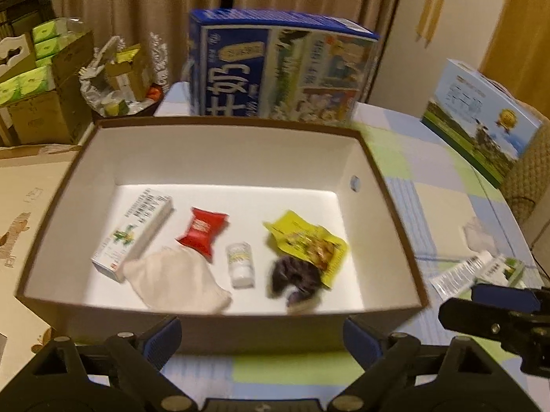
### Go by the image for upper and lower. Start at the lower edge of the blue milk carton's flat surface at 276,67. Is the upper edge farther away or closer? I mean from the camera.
Closer.

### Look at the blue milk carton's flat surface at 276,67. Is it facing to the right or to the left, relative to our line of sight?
Right.

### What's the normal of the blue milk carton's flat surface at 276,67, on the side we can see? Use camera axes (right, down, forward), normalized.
(0.36, 0.73, -0.58)

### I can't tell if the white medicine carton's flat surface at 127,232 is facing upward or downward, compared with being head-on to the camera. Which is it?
Up.

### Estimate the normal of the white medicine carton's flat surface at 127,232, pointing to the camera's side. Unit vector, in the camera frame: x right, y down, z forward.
(0.17, -0.67, -0.73)

